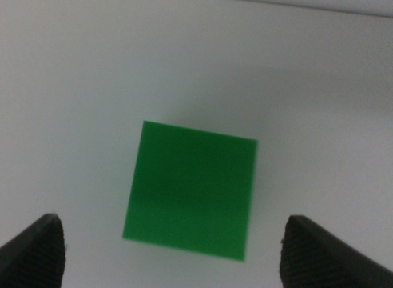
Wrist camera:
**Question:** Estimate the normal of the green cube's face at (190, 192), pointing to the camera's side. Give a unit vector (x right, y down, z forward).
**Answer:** (0.12, -0.17, -0.98)

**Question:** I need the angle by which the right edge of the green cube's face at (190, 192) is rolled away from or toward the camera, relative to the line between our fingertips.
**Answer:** 0°

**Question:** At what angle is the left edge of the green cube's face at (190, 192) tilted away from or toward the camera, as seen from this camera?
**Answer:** toward by 6°

